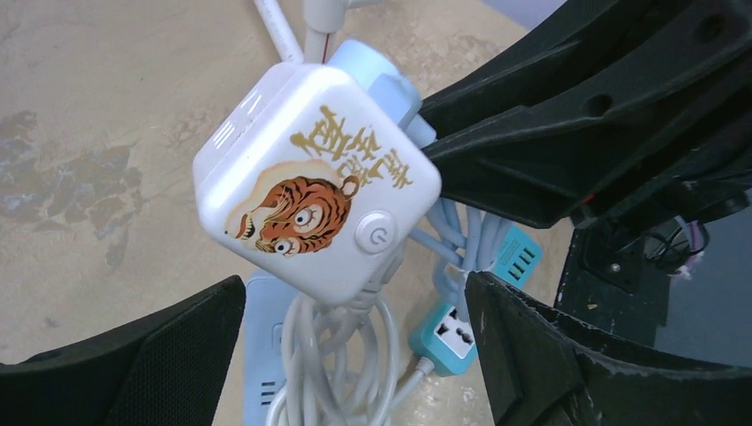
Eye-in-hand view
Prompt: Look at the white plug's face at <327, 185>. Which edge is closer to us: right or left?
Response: Left

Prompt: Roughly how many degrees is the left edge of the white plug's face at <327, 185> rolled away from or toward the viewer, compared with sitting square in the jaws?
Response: Toward by 25 degrees

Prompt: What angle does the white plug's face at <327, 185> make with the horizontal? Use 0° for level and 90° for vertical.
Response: 44 degrees

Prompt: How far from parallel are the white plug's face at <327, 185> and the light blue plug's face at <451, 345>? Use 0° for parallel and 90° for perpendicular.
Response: 37 degrees

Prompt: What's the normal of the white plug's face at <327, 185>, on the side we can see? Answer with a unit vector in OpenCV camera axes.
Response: (0.41, 0.31, -0.86)

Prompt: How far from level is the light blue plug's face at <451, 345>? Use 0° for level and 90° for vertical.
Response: 11 degrees

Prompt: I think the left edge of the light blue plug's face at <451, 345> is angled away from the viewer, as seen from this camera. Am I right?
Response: Nope

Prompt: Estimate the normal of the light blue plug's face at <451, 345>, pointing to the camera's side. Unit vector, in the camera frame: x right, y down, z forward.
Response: (0.16, -0.25, -0.95)

